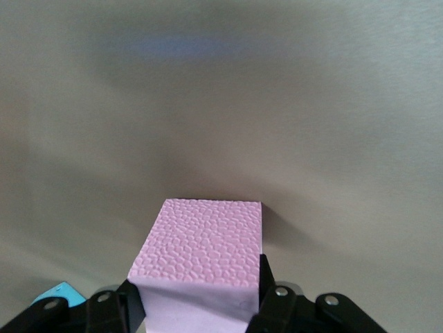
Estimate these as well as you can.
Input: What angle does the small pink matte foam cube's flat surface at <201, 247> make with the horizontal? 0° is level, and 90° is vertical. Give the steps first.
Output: Normal (right, down, forward): x=-0.06, y=-0.87, z=-0.48
Up: x=-0.26, y=0.47, z=-0.84
Result: 89 deg
